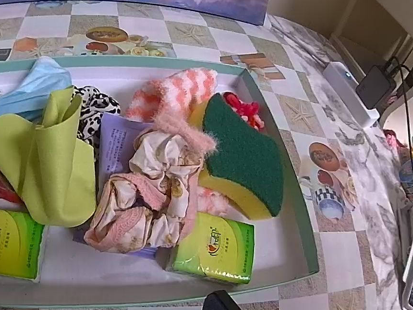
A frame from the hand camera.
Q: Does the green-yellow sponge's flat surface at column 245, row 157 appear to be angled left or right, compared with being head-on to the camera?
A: right
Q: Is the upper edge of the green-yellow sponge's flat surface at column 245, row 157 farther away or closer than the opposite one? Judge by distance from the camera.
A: farther away
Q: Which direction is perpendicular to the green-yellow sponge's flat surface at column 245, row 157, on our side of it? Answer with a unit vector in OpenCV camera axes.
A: x=0.67, y=-0.35, z=-0.65
